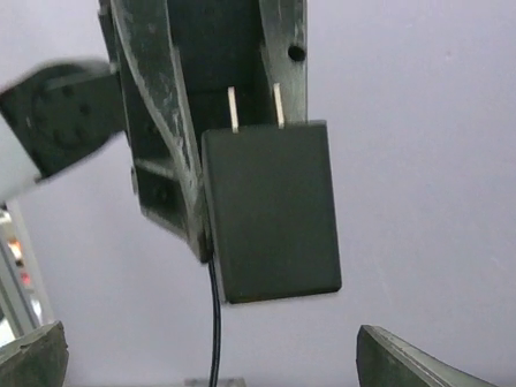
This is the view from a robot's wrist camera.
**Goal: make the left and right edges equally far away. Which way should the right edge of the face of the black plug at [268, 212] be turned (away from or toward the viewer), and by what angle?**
Turn it 4 deg toward the viewer

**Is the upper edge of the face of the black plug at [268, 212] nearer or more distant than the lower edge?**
More distant

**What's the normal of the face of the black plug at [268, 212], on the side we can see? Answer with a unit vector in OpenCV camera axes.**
[0.05, -0.19, -0.98]

